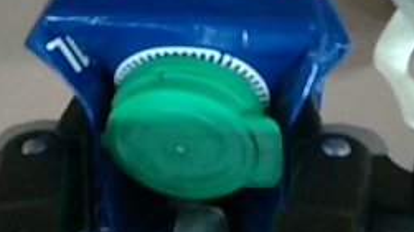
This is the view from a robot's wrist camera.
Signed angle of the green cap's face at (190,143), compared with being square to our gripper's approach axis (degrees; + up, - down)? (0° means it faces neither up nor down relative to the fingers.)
-18

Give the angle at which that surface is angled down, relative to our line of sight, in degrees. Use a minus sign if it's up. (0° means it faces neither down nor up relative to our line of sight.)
46

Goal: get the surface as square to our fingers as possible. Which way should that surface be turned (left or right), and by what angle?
turn it right by 5 deg

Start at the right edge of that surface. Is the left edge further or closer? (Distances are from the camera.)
further

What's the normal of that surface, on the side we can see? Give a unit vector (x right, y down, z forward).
(-0.12, 0.69, -0.72)

